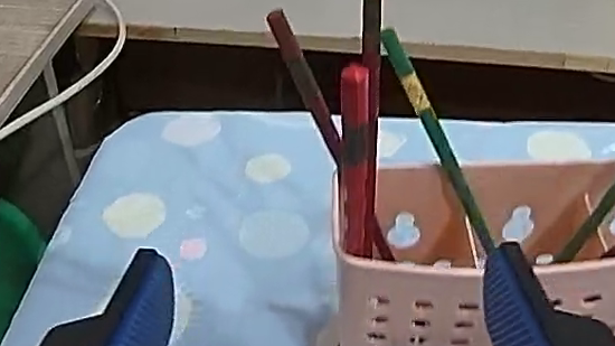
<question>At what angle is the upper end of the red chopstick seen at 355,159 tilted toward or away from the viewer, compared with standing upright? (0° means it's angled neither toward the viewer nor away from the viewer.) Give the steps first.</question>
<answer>Ends: upper 353,62; lower 356,256
Axis, lower to upper (right, down, forward): x=-0.06, y=-0.68, z=-0.73
Up: x=-0.03, y=-0.74, z=-0.67
Result: Toward by 5°</answer>
